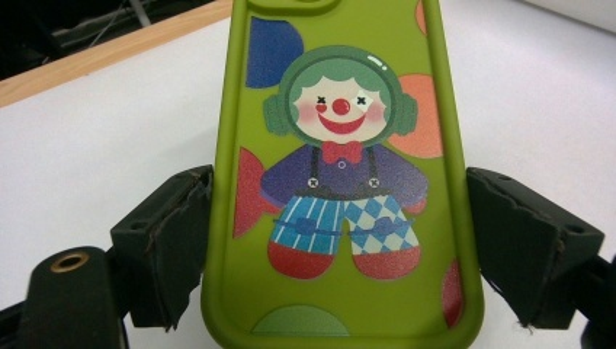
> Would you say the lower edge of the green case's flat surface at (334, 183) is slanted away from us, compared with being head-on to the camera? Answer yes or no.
No.
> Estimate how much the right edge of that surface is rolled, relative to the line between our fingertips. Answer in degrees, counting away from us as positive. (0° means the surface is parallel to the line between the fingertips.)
0
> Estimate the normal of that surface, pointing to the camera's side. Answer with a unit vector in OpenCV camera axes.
(0.00, -0.31, -0.95)
